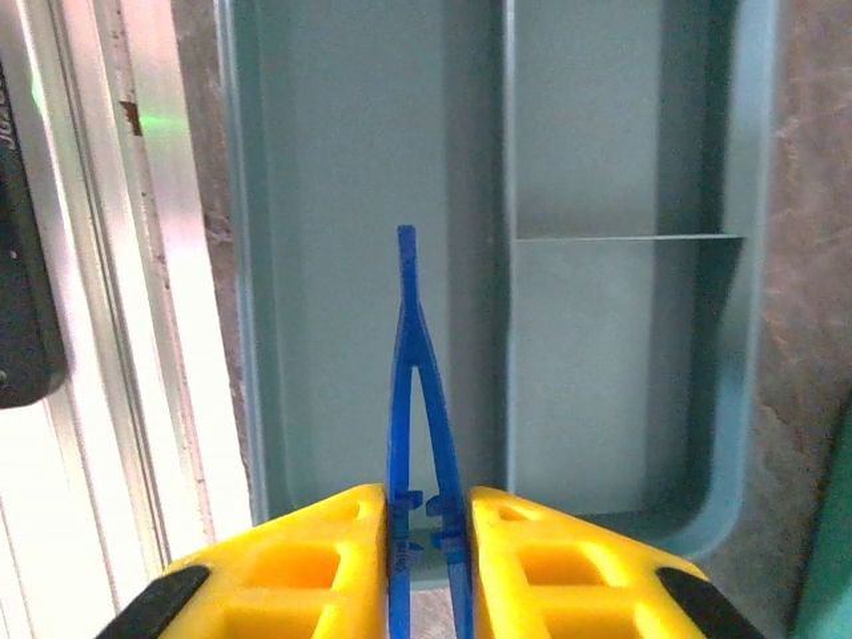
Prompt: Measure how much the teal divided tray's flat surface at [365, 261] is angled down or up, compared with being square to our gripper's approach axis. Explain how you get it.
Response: Normal (right, down, forward): [0.09, 0.16, -0.98]
Fingers: [0.01, -0.44, 0.90]
Result: up by 17°

